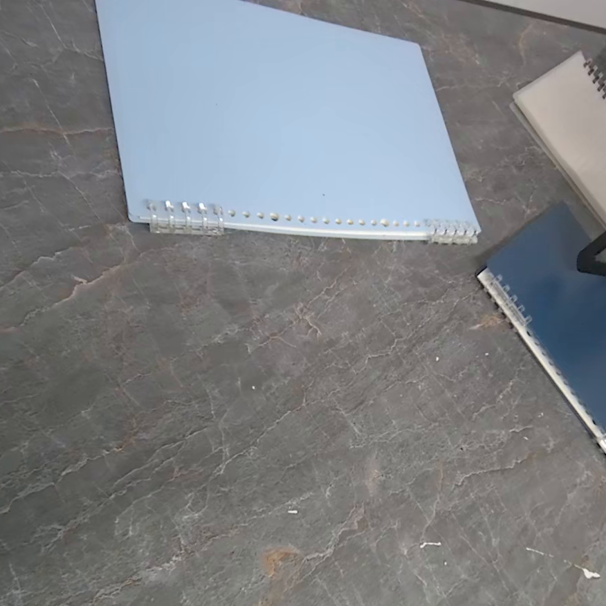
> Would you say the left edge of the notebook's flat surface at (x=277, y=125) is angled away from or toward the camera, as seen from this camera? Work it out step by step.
Normal (right, down, forward): (0.31, -0.49, -0.82)
Result: Toward.
